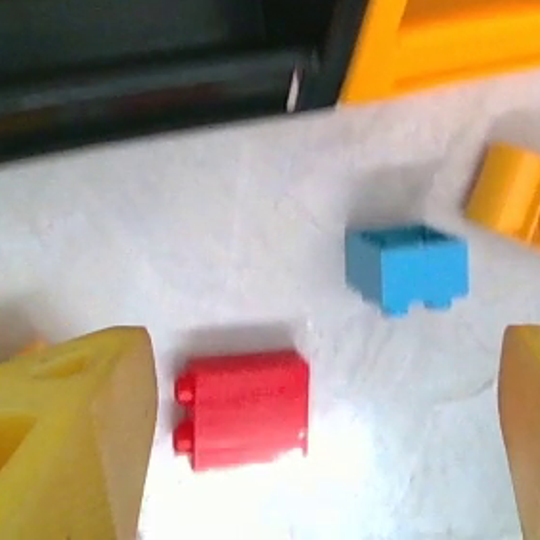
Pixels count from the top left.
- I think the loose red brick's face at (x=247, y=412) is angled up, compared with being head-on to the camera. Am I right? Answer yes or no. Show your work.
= Normal (right, down, forward): [0.27, 0.24, -0.93]
Result: No.
